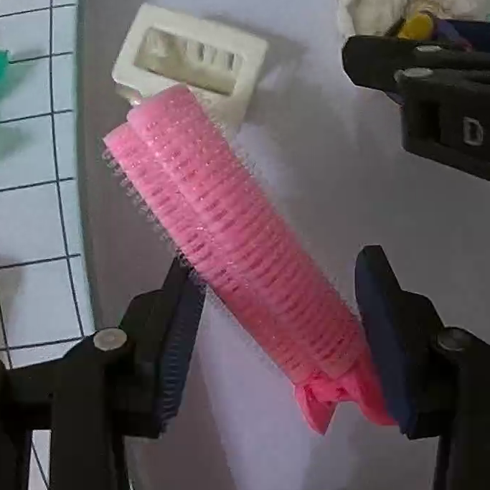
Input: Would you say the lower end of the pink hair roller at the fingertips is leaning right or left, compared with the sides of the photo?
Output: Right.
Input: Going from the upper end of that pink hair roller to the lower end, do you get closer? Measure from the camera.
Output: No.
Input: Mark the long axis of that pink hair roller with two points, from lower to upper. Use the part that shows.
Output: 384,430 and 141,99
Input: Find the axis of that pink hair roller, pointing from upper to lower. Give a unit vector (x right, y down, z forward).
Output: x=0.56, y=0.80, z=0.22
